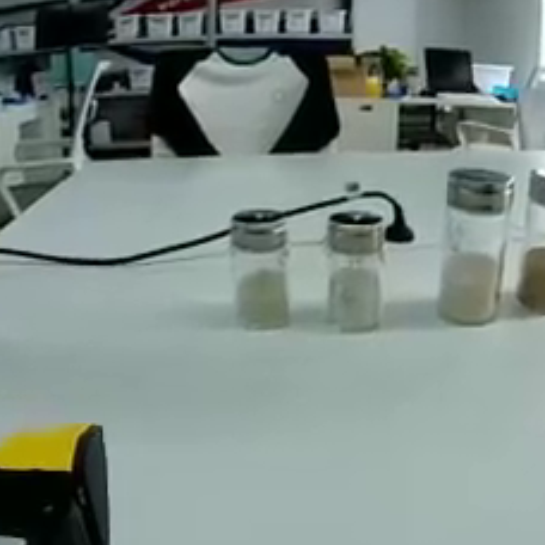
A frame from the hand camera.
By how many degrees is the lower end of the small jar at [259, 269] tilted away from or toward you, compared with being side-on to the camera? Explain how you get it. Ends: lower [263, 327]; upper [256, 211]
Axis, upper to lower (right, down, forward): [0.04, 0.93, 0.37]
Result: Away by 22 degrees
